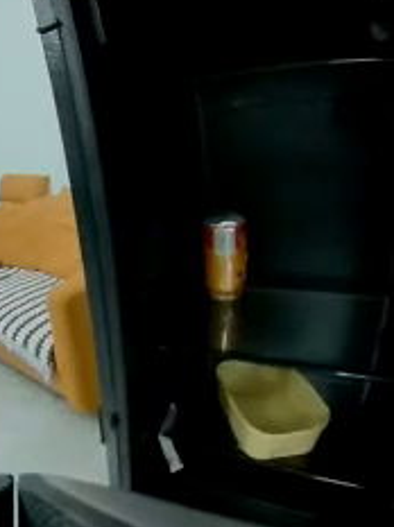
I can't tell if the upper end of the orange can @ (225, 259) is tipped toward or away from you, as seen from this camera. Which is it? Toward
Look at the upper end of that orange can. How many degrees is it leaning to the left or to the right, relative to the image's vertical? 0 deg
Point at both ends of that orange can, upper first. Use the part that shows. (224, 216) and (225, 302)
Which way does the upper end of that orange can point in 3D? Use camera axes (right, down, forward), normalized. [-0.03, -0.95, -0.32]
